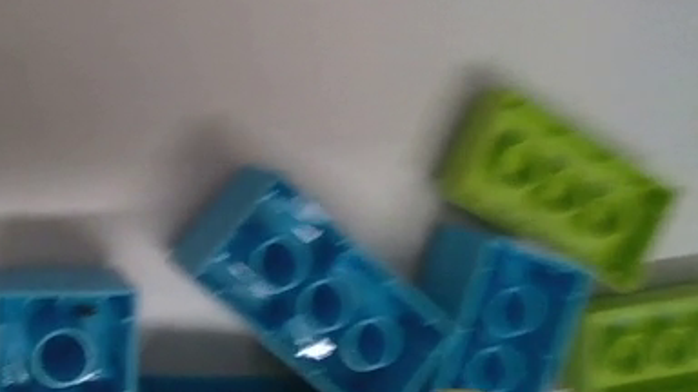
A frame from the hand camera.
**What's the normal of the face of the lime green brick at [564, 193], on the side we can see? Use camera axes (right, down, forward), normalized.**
x=0.48, y=0.12, z=-0.87

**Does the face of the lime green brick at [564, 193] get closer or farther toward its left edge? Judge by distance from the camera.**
closer

